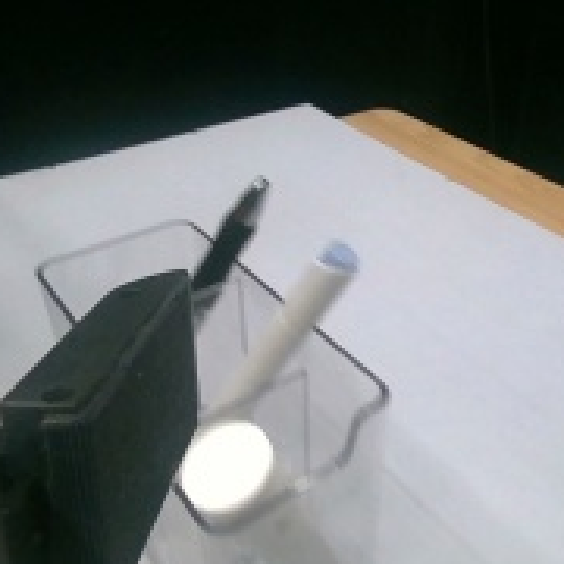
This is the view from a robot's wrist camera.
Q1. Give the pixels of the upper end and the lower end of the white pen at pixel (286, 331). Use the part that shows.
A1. (351, 248) and (219, 417)

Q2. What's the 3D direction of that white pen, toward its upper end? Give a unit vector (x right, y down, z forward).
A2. (0.46, -0.65, -0.60)

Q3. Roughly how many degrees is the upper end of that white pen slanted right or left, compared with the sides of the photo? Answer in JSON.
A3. {"direction": "right", "degrees": 38}

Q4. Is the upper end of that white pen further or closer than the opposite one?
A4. Closer.

